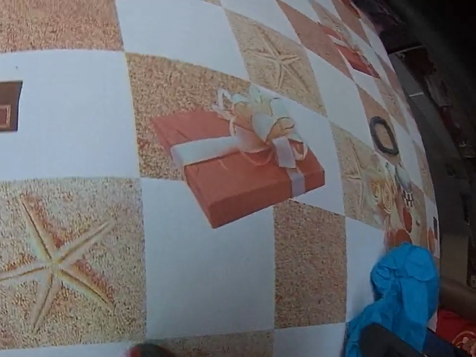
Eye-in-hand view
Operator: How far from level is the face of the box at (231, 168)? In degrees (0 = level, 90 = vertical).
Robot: 0°.
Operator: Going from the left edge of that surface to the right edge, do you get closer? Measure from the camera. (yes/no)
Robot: No.
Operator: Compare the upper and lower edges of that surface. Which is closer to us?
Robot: The lower edge.
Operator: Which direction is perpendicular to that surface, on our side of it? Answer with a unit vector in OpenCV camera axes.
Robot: [0.59, -0.25, -0.77]
